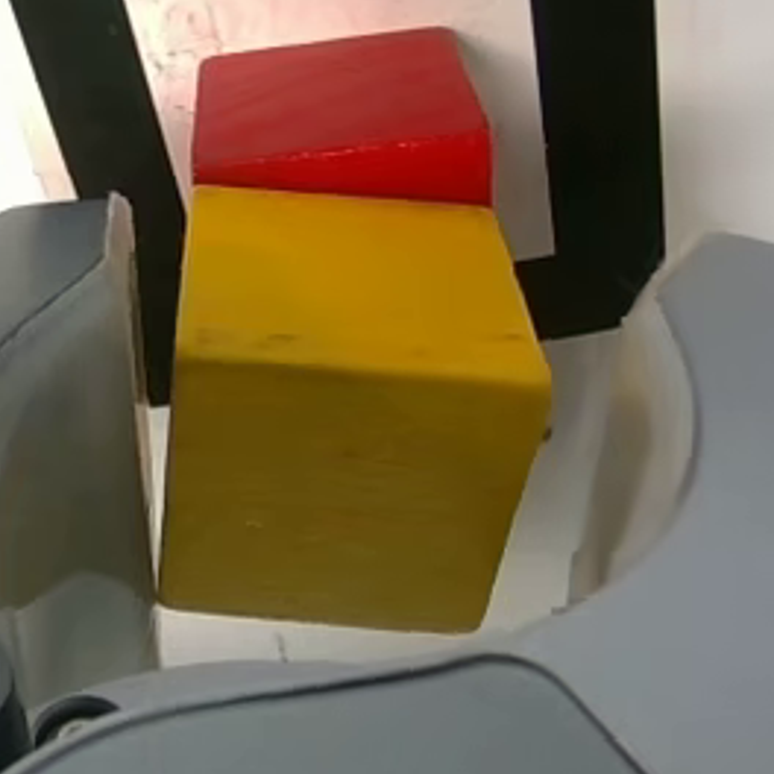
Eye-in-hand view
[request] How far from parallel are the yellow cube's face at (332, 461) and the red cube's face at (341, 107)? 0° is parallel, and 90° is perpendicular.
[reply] 85 deg
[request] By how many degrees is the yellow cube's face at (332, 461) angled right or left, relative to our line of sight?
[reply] right by 2 deg
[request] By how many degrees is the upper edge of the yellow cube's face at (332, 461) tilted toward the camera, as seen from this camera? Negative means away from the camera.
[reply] 36
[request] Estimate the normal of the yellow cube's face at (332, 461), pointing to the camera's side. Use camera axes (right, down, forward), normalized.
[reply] [0.07, 0.53, -0.84]
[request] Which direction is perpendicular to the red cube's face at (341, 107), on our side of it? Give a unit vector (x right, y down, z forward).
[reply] [-0.05, -0.79, -0.61]
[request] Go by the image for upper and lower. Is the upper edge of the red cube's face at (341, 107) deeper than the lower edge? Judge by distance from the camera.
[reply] yes
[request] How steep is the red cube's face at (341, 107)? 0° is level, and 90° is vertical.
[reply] 89 deg
